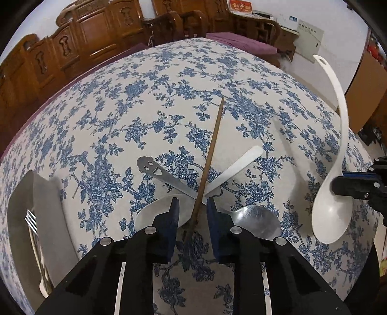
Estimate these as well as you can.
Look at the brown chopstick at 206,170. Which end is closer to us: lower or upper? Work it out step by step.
Ends: upper 223,97; lower 186,243
Axis, lower to upper (right, down, forward): x=0.26, y=-0.82, z=0.51
Result: Lower.
